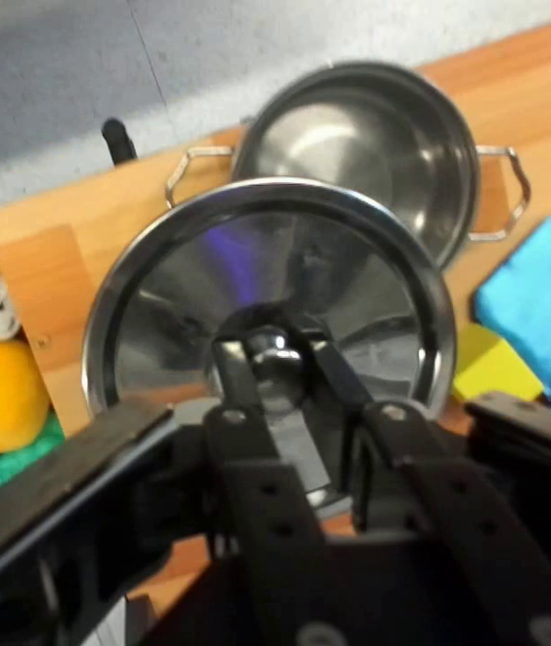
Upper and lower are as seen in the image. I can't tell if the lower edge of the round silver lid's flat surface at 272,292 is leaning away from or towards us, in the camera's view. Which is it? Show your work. Normal (right, down, forward): (0.18, 0.30, -0.94)
Result: Away from us.
